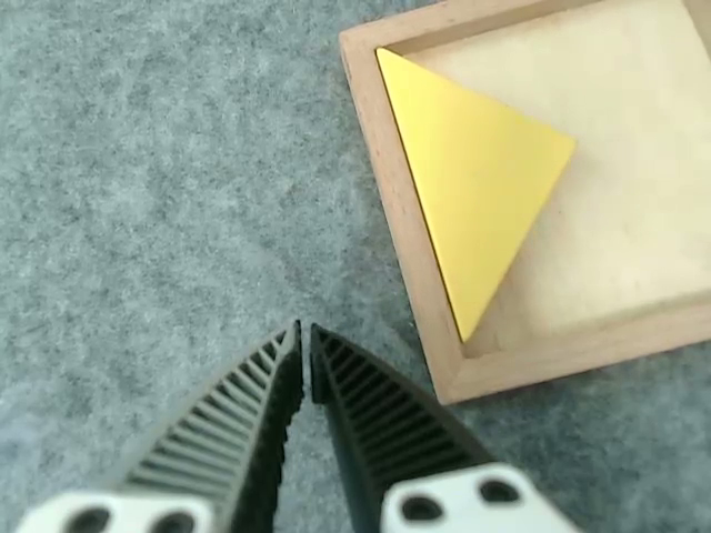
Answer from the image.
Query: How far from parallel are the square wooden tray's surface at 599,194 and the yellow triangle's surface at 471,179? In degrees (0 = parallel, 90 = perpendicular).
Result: 1 degree.
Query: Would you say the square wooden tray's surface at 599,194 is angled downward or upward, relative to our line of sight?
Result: Upward.
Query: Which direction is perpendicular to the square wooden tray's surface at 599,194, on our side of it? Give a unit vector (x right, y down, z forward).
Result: [-0.10, -0.21, -0.97]
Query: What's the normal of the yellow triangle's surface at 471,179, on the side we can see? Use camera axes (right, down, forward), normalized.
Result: [-0.11, -0.20, -0.97]
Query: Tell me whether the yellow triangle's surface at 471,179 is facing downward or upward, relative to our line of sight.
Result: Upward.
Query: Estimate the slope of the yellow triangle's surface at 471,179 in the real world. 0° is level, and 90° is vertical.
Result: 1 degree.
